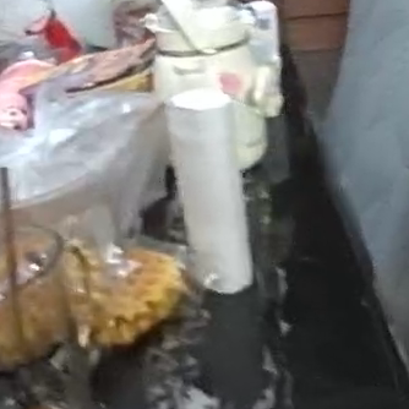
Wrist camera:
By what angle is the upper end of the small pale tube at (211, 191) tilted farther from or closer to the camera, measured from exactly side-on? 23° closer
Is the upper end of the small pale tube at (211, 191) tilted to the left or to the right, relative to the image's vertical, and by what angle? 10° left
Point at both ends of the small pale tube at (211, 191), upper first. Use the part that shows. (194, 89) and (230, 293)
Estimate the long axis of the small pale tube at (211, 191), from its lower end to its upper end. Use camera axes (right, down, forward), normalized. [-0.17, -0.90, -0.40]
